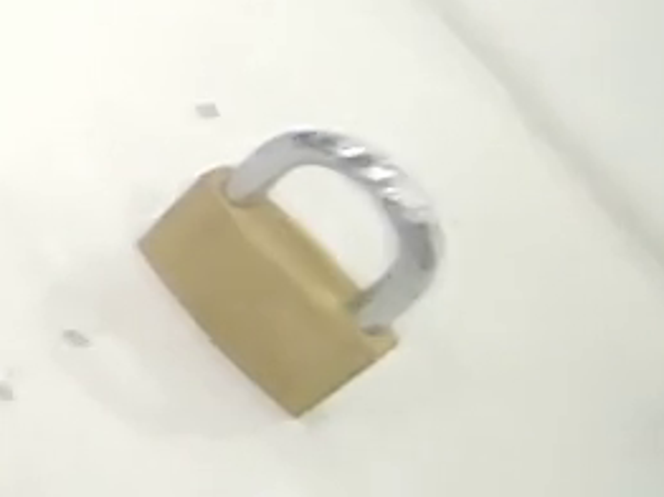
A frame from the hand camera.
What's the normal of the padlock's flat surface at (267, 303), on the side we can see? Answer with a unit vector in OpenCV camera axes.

(-0.54, 0.42, -0.73)

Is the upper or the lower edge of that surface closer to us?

Upper.

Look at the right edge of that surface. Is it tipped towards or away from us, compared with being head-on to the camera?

Towards.

